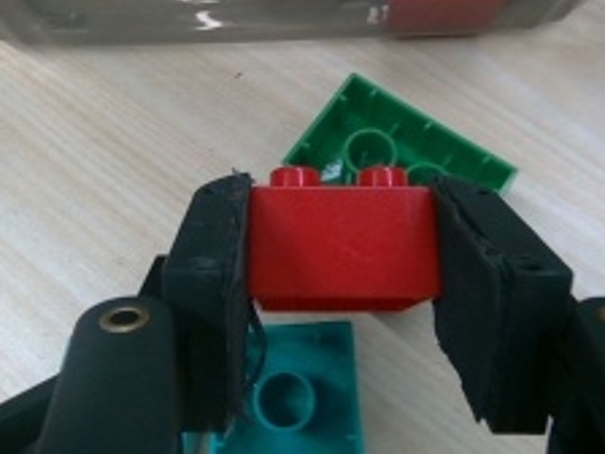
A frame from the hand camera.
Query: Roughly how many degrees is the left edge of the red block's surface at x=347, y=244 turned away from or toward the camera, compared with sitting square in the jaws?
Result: 1° toward the camera.
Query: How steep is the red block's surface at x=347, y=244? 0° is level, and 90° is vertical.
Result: 5°.
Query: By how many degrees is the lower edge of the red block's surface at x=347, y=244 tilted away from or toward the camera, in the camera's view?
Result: 13° toward the camera.
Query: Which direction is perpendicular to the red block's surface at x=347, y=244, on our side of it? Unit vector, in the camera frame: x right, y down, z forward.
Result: [0.05, -0.24, -0.97]
